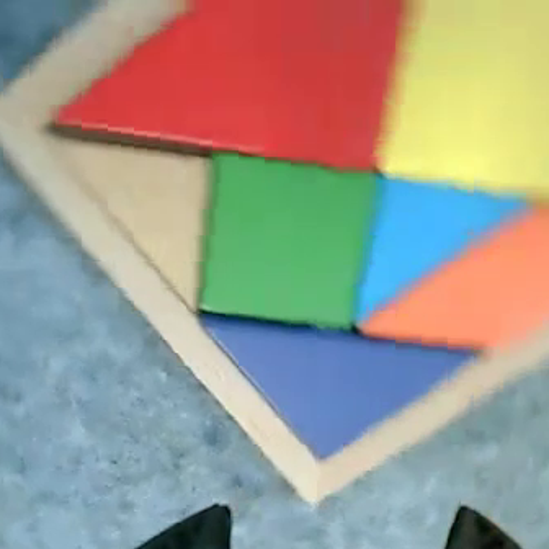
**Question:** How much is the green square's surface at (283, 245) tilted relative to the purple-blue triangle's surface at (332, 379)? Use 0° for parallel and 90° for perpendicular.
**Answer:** 5°

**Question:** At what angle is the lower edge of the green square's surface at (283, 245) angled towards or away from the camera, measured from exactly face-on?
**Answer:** Away by 12°

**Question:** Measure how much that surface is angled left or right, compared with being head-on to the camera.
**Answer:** 0°

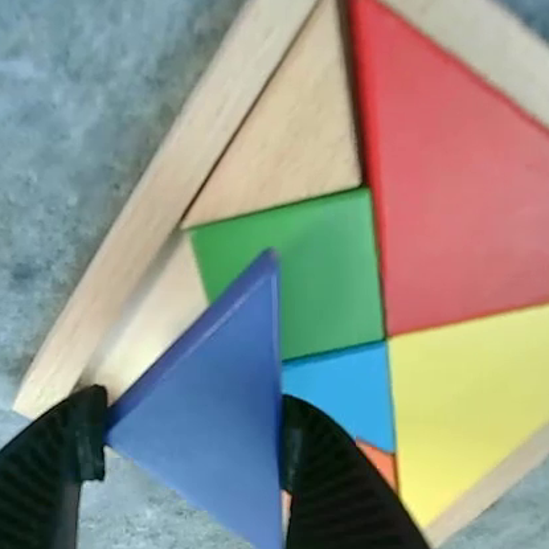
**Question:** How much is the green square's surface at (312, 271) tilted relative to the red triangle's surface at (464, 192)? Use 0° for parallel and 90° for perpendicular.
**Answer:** 2°

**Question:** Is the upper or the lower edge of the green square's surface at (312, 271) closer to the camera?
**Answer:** Upper

